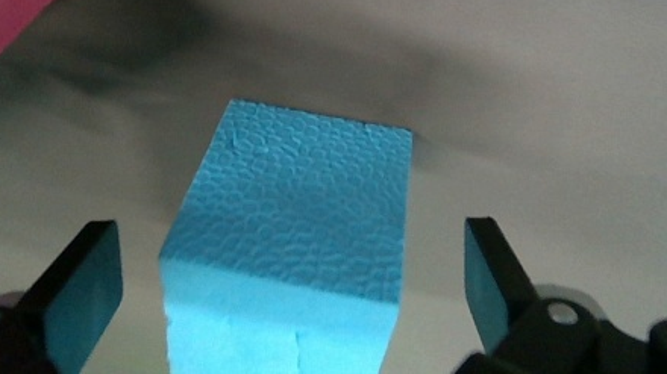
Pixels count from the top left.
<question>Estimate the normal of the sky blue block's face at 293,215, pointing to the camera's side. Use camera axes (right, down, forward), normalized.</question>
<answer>x=0.12, y=-0.63, z=-0.76</answer>
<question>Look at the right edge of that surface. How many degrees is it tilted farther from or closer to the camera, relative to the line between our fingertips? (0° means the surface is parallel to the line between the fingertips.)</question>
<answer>7° farther from the camera</answer>
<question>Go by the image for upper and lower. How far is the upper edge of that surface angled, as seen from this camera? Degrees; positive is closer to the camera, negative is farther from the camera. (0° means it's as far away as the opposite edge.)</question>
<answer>-37</answer>
